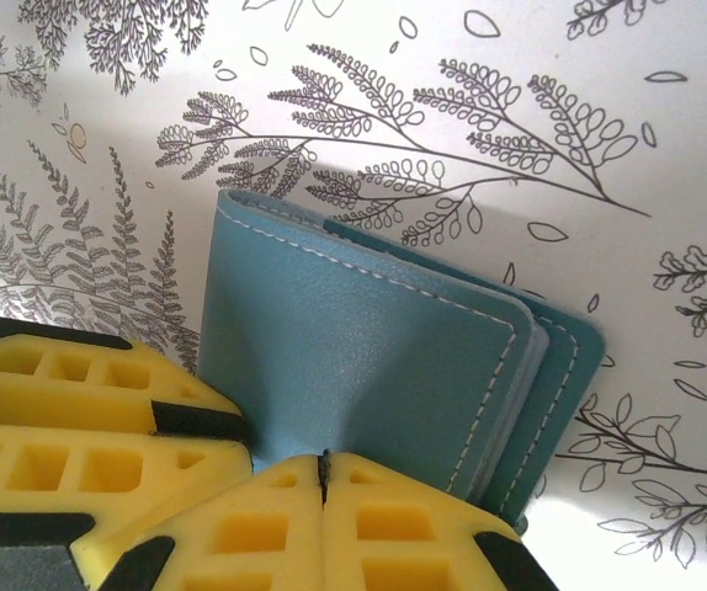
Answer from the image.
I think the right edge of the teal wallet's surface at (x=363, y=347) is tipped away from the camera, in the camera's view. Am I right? no
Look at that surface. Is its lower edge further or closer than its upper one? further
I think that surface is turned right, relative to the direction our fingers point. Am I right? no
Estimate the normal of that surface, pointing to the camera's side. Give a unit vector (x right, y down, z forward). [-0.47, 0.22, -0.85]
